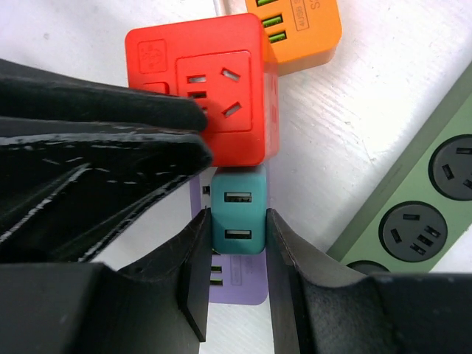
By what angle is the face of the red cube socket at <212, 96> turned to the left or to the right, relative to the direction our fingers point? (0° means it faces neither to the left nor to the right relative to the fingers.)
left by 15°

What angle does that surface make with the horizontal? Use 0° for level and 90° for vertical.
1°

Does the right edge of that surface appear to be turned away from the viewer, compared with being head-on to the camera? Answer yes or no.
no

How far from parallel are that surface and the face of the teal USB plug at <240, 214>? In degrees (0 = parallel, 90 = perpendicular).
6°

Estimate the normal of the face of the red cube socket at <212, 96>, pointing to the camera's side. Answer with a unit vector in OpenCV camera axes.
(-0.22, 0.13, -0.97)

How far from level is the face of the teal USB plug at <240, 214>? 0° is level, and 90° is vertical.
5°

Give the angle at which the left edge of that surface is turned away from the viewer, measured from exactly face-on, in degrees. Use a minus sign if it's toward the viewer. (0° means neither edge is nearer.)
6

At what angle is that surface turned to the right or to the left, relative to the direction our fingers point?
left by 7°

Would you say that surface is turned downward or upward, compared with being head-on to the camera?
down

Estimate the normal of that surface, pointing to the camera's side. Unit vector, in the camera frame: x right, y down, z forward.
(-0.12, 0.15, -0.98)

